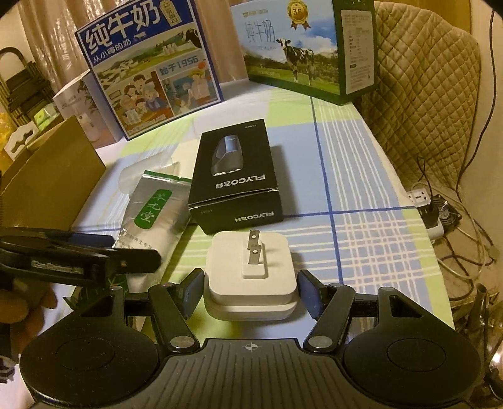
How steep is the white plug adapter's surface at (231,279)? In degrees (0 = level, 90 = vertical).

15°

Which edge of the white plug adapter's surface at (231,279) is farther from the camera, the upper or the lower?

the upper edge

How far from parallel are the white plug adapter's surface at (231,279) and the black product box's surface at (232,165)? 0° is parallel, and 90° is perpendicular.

16°

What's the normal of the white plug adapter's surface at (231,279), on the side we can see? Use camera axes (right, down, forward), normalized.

[0.02, -0.77, -0.64]

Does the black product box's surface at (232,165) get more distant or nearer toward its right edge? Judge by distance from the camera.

nearer

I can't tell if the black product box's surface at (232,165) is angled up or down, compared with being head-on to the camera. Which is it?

up

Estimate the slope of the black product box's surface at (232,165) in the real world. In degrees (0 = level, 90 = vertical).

1°

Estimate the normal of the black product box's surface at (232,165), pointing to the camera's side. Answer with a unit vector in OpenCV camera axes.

[-0.22, -0.66, -0.72]

